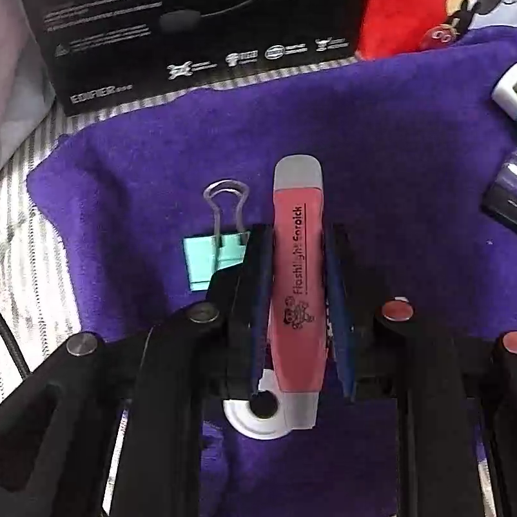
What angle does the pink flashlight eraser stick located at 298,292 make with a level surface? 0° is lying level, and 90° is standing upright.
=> 11°
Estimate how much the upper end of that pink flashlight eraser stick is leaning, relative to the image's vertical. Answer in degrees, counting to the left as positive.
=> 1
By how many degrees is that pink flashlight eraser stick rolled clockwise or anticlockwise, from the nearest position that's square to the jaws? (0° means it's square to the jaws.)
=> 1° anticlockwise
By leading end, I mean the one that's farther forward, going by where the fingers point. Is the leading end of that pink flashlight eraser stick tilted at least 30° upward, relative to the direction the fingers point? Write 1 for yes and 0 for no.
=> 1
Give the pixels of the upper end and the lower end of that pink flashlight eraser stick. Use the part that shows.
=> 295,155 and 301,428
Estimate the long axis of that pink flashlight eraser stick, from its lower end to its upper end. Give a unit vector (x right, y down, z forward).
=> (0.01, -0.99, 0.14)
